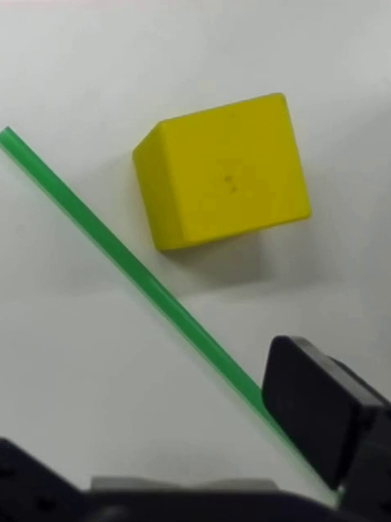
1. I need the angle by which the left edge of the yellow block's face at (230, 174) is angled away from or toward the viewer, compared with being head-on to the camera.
15 degrees toward the viewer
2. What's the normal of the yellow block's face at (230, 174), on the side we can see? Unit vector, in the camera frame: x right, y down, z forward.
x=0.21, y=-0.03, z=-0.98
